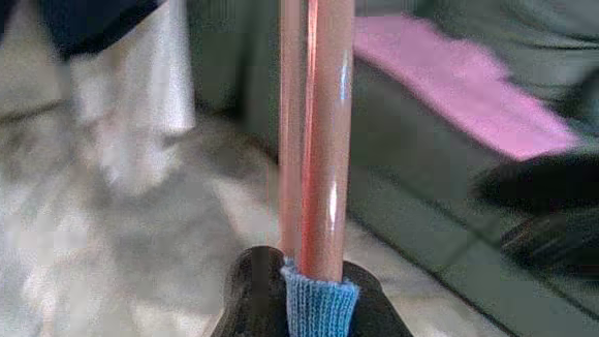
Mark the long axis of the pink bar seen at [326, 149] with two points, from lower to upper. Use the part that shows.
[320, 279] and [332, 0]

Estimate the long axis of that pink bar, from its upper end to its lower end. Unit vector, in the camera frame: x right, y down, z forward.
[-0.03, 1.00, -0.01]

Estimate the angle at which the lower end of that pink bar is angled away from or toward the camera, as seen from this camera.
toward by 3 degrees

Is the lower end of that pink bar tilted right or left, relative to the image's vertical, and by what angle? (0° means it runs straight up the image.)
left by 2 degrees

